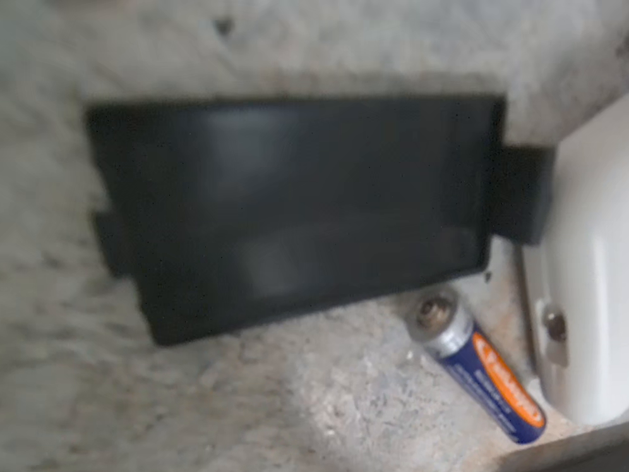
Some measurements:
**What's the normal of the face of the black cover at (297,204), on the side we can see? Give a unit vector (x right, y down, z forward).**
(0.37, 0.18, -0.91)

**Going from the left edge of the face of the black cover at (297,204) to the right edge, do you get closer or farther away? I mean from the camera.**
Farther away

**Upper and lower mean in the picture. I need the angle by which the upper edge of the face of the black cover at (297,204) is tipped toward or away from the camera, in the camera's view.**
Toward by 7 degrees

